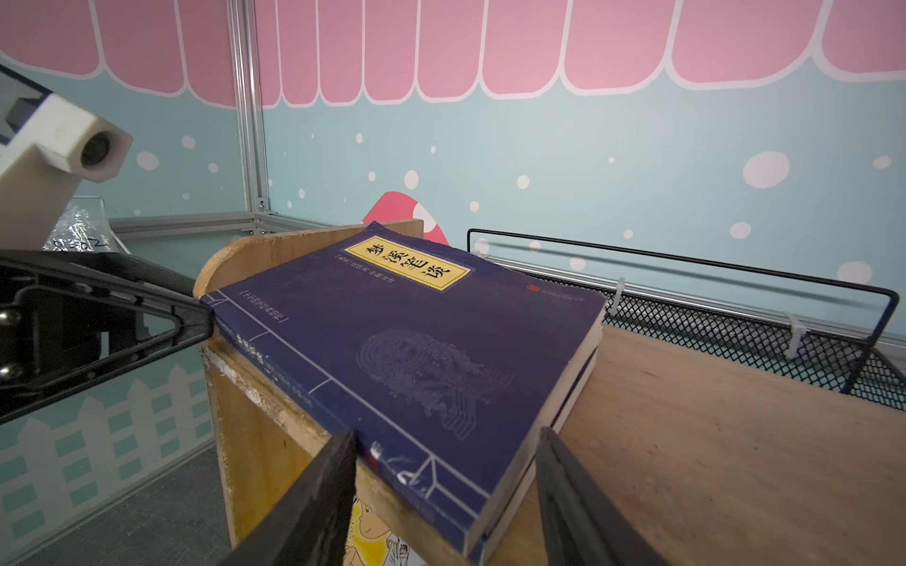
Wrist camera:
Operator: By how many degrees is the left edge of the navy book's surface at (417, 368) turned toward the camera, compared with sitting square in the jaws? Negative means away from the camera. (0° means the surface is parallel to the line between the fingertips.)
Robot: -2
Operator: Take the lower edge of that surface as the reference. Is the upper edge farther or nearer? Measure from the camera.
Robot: farther
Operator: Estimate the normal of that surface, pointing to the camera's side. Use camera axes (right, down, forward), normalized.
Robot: [-0.01, -0.88, -0.47]
